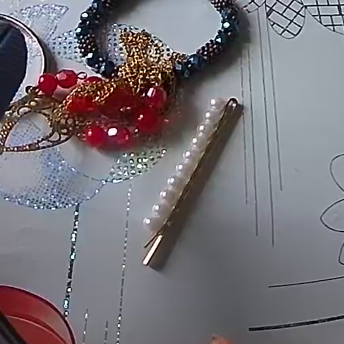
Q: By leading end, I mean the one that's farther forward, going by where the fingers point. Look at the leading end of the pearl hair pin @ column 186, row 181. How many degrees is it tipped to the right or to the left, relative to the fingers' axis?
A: to the right by 26°
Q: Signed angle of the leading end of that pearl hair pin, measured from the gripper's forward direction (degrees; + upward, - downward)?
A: 25
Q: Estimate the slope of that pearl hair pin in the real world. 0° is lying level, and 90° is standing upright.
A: 1°
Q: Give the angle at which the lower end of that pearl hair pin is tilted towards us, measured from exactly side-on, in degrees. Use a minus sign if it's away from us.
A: 13
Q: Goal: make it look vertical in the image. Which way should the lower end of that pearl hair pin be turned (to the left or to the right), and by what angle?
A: turn it to the right by 27°
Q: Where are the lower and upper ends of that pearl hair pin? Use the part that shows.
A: column 142, row 263 and column 228, row 95
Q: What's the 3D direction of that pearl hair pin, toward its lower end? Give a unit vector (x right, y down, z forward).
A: (-0.43, 0.88, -0.22)
